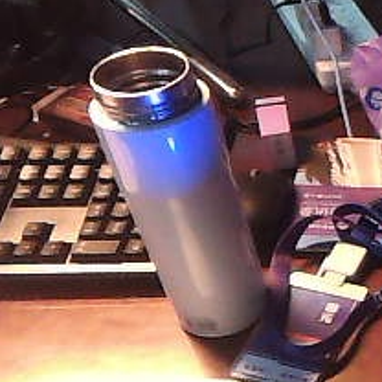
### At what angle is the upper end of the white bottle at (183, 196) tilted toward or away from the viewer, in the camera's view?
34° toward

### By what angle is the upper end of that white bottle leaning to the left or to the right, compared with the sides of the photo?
19° left

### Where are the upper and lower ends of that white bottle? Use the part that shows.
(131, 47) and (231, 335)

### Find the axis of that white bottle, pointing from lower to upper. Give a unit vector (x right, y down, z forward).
x=-0.23, y=-0.80, z=-0.55

